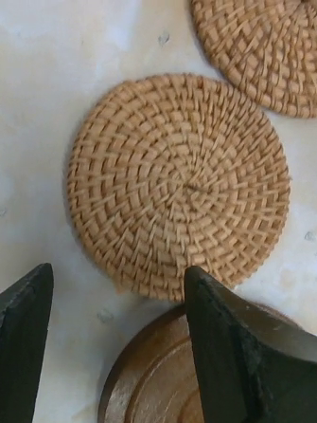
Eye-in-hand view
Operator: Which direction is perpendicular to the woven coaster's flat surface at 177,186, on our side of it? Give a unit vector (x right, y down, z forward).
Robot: x=0.30, y=0.00, z=-0.95
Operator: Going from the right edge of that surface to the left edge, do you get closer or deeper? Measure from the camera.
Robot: Closer.
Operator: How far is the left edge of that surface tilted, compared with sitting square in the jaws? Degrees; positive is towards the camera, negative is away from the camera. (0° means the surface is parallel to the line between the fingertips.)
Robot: 12
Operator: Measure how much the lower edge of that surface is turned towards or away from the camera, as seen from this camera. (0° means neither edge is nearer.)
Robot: 4° towards the camera.
